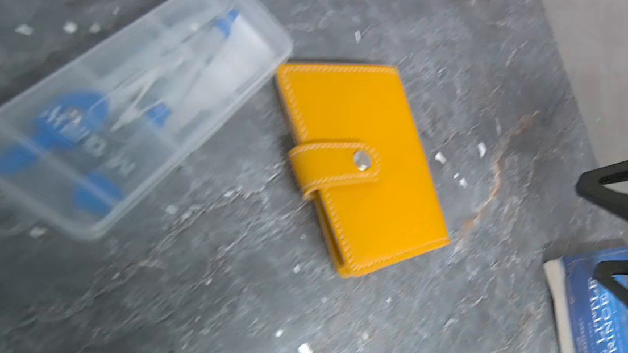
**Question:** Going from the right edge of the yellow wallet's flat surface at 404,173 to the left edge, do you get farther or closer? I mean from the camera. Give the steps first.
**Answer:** Normal (right, down, forward): [0.33, -0.38, -0.86]
Result: Closer

